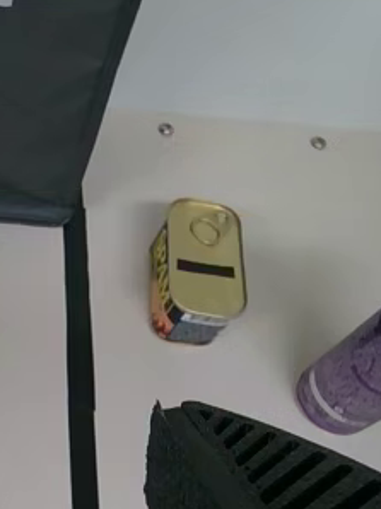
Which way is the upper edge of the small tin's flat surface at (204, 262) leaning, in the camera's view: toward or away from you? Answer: Away
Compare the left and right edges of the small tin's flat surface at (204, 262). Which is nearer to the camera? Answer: Left
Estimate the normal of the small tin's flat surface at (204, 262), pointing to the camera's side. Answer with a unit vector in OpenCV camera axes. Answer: x=0.30, y=-0.57, z=-0.76
